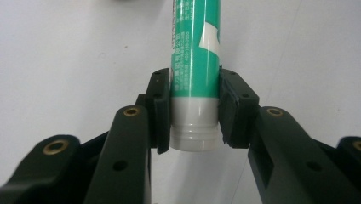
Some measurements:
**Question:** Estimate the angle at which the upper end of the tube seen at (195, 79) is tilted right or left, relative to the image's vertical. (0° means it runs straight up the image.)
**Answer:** right by 1°

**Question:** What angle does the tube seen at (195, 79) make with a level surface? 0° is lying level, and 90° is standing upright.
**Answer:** 14°

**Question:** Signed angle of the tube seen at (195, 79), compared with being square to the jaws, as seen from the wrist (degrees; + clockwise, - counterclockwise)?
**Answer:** 1

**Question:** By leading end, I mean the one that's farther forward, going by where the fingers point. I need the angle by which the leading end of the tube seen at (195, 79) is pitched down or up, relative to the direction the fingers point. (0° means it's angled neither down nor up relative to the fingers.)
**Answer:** up by 73°

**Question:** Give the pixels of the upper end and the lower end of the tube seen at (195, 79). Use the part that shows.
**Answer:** (195, 0) and (194, 151)

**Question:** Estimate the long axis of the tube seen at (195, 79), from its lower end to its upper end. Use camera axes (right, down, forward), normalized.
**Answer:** (0.01, -1.00, -0.01)

